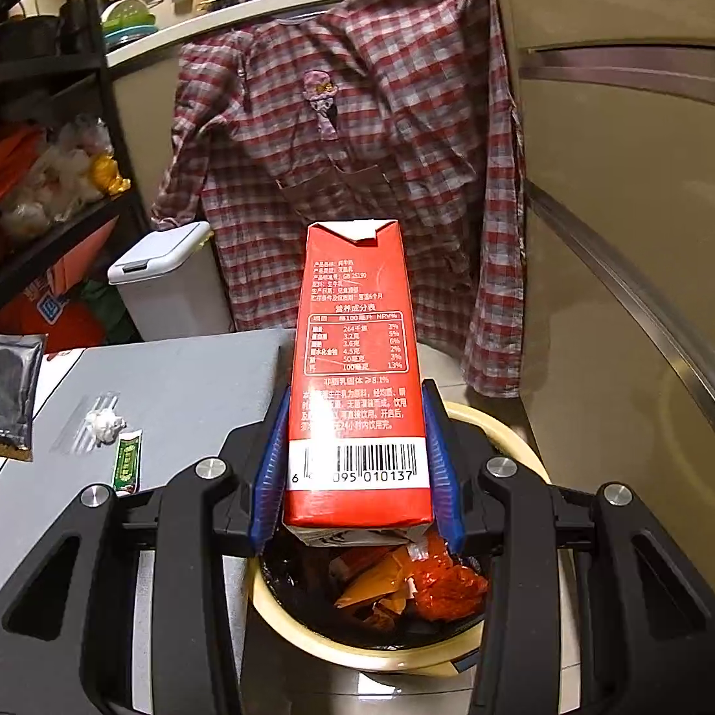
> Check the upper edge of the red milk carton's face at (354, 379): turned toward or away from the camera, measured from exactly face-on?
Away
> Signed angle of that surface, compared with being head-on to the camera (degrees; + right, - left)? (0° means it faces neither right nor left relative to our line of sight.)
-2
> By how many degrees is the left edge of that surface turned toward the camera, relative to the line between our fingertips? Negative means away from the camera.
-2
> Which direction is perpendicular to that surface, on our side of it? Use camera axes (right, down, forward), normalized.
x=-0.03, y=-0.54, z=-0.84
